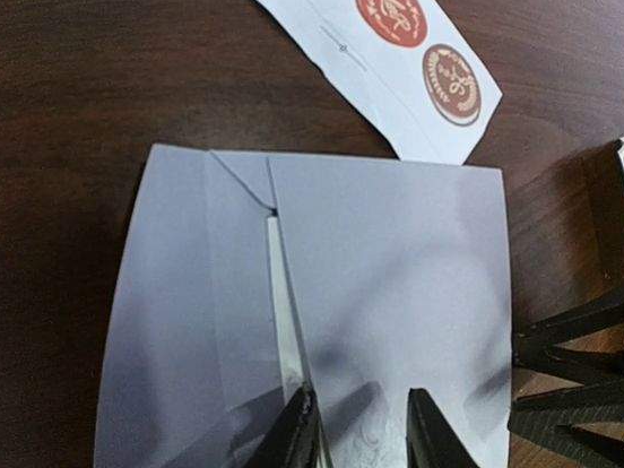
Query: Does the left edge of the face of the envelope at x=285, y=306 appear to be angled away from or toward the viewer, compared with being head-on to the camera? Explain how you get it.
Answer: Normal (right, down, forward): [0.42, -0.04, -0.91]
Result: Toward the viewer
